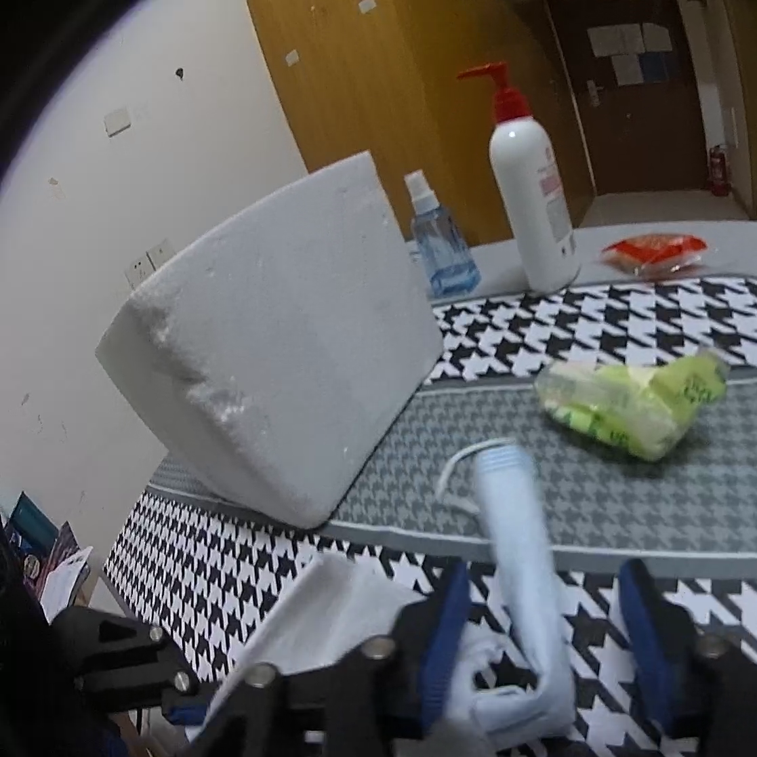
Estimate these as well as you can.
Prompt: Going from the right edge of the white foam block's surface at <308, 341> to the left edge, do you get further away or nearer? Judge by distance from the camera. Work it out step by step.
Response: Normal (right, down, forward): [0.71, -0.02, -0.70]
Result: Nearer.

